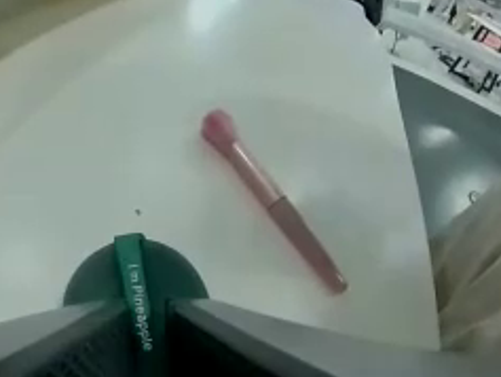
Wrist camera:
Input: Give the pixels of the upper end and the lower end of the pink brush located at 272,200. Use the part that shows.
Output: 204,116 and 342,292
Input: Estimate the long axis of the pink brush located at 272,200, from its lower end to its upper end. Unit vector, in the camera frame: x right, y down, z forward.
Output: x=-0.57, y=-0.75, z=0.34
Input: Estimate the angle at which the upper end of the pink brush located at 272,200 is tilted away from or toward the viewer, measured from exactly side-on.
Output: 18 degrees away from the viewer
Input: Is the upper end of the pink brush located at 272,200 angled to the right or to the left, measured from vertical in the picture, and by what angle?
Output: 38 degrees to the left
